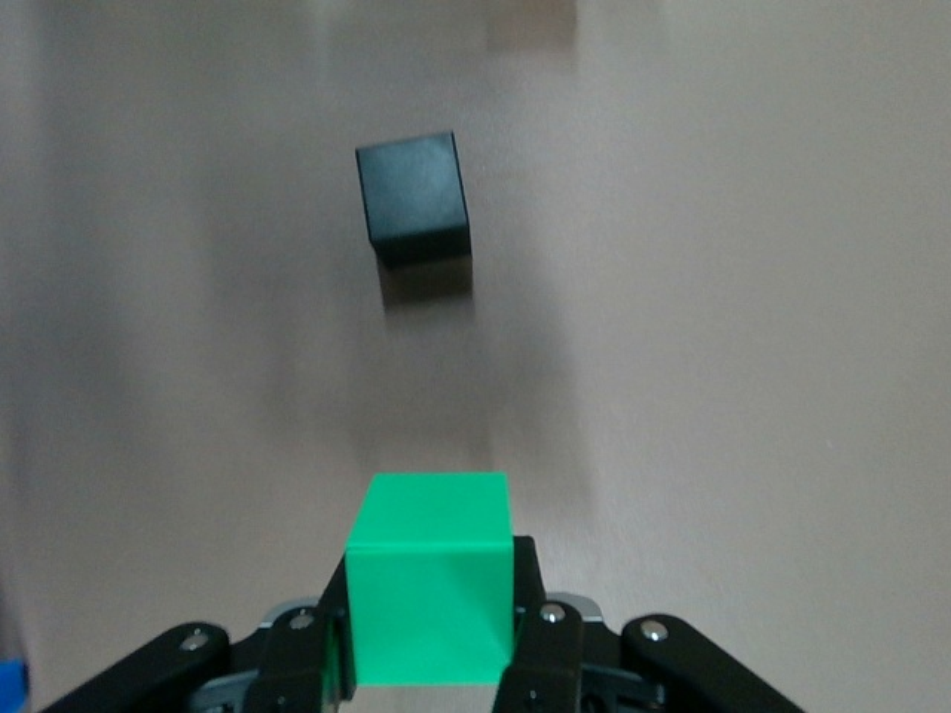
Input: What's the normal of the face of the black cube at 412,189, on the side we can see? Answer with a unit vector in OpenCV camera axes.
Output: x=-0.03, y=-0.08, z=-1.00
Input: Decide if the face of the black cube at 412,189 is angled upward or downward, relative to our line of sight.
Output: up
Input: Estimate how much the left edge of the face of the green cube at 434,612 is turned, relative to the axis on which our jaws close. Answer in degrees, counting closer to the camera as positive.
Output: -1
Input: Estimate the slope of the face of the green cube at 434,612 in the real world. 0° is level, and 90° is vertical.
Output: 13°
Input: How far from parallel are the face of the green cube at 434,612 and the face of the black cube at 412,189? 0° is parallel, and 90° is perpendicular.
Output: 12°
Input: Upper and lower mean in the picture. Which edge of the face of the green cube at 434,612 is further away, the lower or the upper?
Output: lower
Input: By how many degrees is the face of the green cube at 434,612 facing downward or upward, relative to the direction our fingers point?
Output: down by 1°
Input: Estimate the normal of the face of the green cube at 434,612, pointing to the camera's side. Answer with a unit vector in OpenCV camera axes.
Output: x=-0.02, y=0.12, z=-0.99
